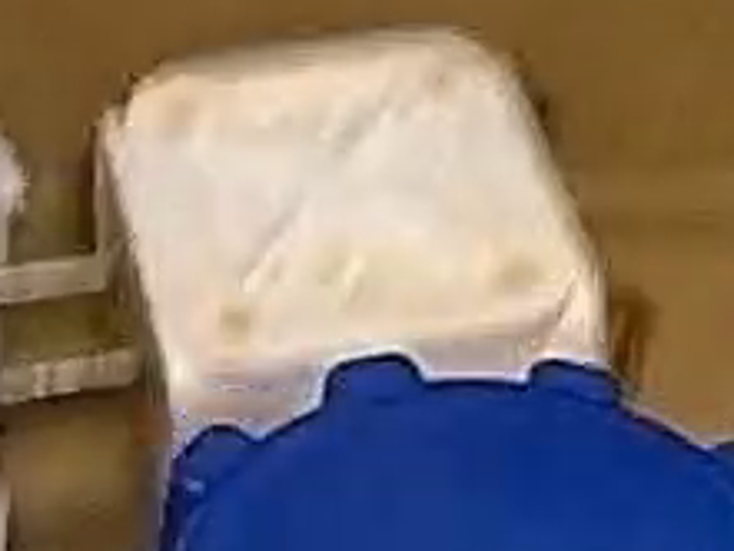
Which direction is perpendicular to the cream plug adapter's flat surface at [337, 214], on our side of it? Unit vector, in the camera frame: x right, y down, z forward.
(0.05, -0.60, -0.80)

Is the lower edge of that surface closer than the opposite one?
Yes.

